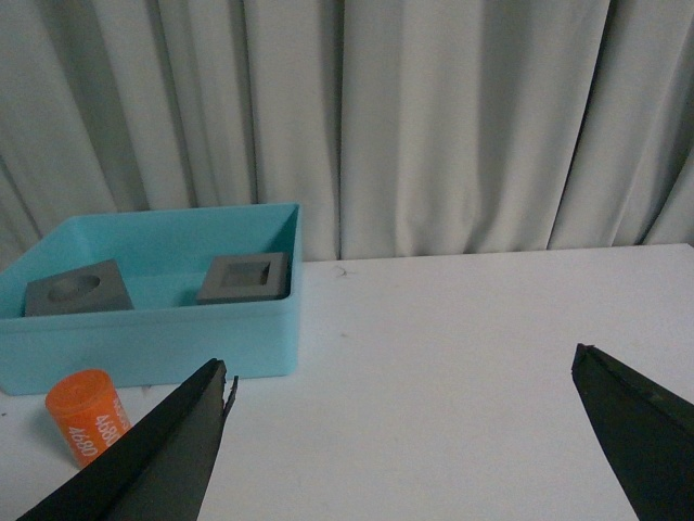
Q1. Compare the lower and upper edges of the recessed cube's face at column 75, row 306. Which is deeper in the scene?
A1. Upper

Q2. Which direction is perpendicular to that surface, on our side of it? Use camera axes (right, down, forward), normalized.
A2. [-0.05, -0.85, -0.53]

